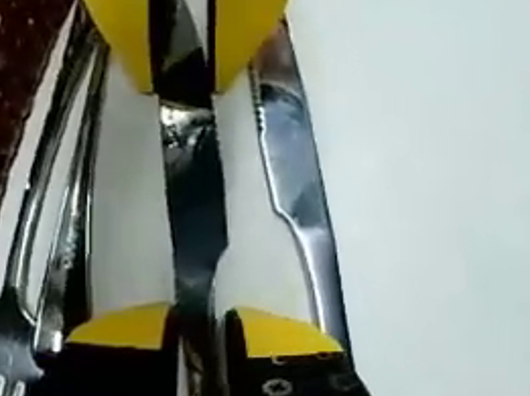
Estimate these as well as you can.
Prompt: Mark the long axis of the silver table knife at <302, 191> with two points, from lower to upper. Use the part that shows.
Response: <337, 354> and <258, 29>

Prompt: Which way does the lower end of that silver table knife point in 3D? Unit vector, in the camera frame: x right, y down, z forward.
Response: [0.22, 0.96, -0.15]

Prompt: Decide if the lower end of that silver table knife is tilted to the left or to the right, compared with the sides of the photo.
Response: right

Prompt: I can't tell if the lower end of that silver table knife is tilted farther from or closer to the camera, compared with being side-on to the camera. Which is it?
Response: closer

